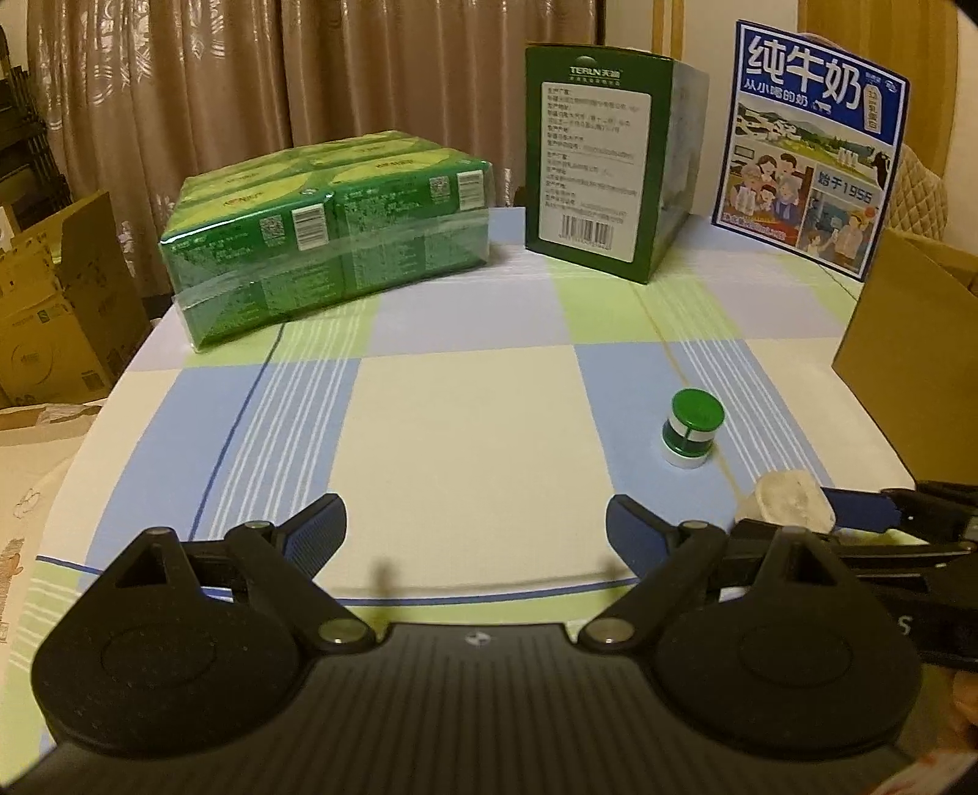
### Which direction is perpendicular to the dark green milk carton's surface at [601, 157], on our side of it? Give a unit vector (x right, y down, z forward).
x=-0.52, y=0.57, z=-0.63

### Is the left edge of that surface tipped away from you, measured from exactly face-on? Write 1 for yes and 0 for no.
1

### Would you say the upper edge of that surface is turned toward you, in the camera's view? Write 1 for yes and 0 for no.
1

